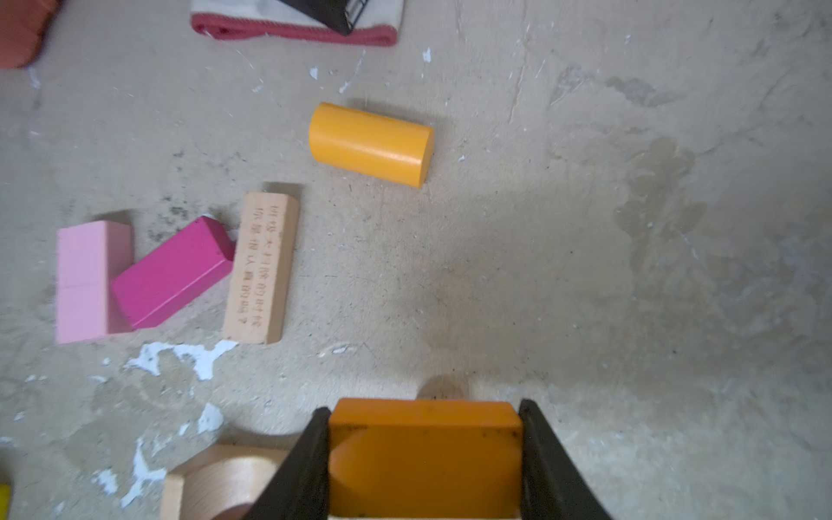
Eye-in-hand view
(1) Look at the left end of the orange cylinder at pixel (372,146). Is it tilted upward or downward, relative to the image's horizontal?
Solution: Upward
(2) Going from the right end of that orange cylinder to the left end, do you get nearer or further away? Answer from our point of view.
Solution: Further away
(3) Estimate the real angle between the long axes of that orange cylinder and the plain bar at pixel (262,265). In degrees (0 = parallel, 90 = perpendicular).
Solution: 80°
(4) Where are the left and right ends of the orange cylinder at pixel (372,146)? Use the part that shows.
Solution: (309,129) and (430,162)
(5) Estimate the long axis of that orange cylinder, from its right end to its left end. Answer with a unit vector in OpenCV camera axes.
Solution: (-0.95, -0.28, 0.12)
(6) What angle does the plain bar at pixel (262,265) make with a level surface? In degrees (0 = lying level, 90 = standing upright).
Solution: 0°
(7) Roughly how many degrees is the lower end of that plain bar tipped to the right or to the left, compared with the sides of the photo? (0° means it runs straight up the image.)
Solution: 10° to the left
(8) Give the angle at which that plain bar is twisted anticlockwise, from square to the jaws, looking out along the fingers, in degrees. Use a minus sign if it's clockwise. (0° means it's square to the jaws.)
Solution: -9
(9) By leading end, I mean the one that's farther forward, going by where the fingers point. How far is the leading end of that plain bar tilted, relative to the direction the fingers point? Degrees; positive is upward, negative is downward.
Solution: 56
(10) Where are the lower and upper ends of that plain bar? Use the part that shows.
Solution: (248,343) and (276,191)
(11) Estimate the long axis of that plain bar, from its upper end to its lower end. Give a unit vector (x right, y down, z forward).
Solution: (-0.12, 0.98, -0.13)
